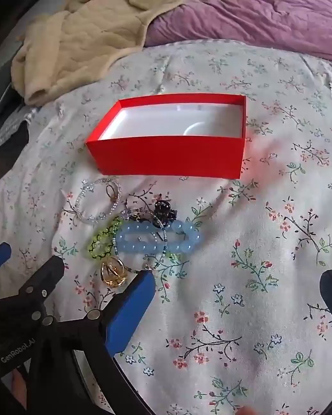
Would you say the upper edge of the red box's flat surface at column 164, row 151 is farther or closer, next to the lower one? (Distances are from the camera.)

Closer.

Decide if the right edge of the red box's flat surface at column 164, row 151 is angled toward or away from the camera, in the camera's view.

Toward.

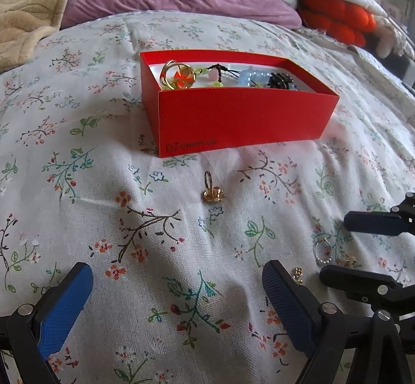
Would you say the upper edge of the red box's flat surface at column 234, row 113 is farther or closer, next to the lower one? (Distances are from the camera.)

Closer.

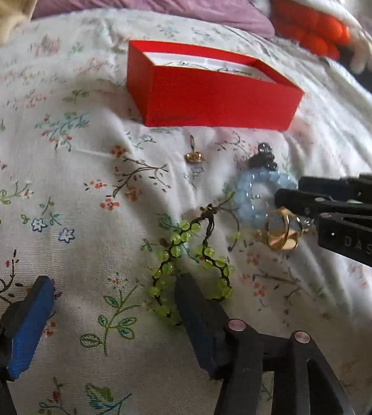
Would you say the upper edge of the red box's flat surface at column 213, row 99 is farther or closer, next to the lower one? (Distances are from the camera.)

Closer.

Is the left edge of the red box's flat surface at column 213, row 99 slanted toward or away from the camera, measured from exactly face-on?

Toward.

